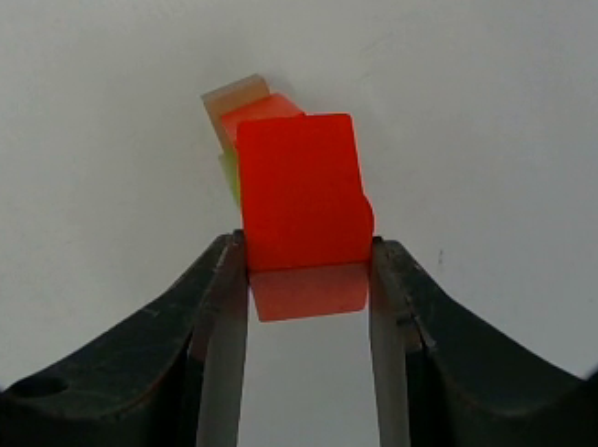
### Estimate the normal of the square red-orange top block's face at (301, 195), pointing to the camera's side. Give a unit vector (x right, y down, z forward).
(0.06, -0.30, -0.95)

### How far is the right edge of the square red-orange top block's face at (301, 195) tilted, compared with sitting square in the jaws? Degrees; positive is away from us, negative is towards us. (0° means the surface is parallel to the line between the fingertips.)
5

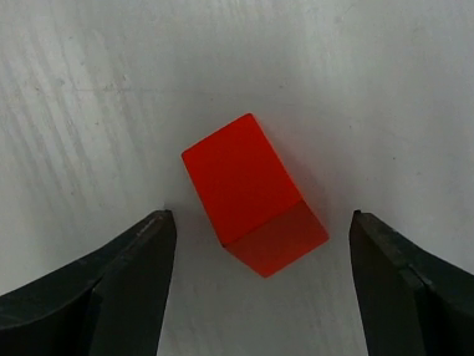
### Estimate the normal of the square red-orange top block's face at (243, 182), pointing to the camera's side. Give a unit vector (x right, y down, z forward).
(-0.34, -0.43, -0.83)

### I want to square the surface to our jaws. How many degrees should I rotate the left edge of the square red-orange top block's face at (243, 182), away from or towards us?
Turn it 16° towards us.

